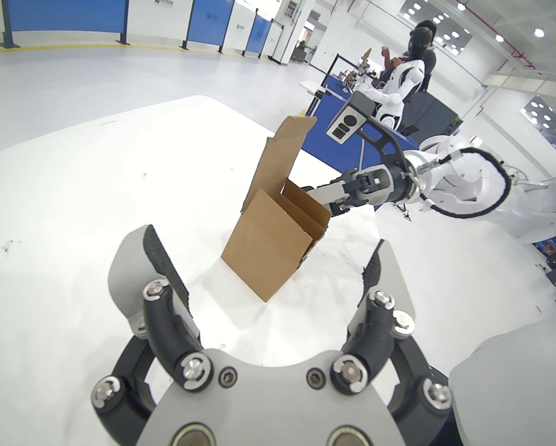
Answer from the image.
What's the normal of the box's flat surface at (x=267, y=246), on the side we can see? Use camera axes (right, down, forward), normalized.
x=-0.45, y=0.25, z=-0.86

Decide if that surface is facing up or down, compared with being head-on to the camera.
down

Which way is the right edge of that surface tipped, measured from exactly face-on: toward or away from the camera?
toward

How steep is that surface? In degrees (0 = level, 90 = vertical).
80°

